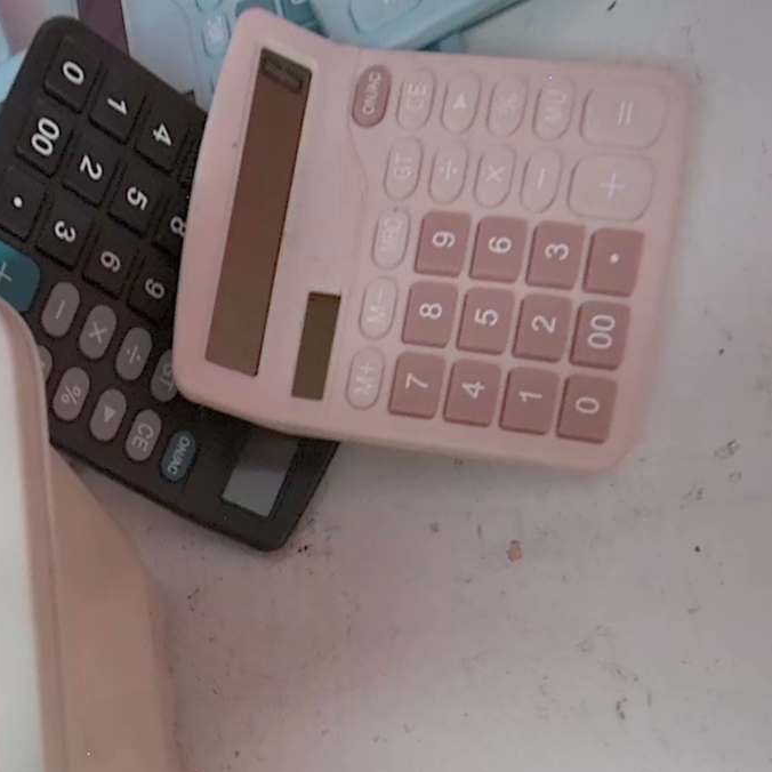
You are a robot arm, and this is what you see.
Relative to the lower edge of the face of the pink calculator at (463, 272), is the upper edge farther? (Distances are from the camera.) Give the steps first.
Normal (right, down, forward): (0.13, -0.39, -0.91)
Result: Yes.

